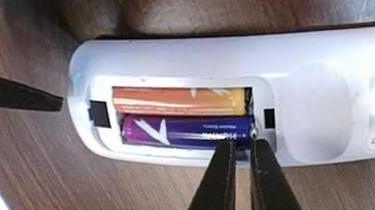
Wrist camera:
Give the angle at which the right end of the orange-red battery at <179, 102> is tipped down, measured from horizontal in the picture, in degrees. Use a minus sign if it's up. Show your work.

Ends: right <246, 103>; left <112, 98>
Result: 2

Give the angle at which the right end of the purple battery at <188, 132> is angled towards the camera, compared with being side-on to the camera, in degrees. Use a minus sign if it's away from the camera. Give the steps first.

Ends: right <253, 129>; left <123, 131>
Axis, left to right (right, down, forward): [0.93, -0.05, -0.36]
Result: 22

